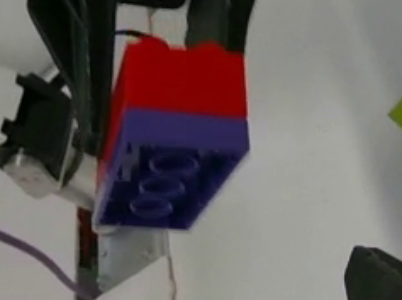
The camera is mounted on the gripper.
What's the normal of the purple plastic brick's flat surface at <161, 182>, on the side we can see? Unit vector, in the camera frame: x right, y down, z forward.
(0.02, 0.91, -0.42)
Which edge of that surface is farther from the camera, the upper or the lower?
the lower edge
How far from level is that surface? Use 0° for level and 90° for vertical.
82 degrees
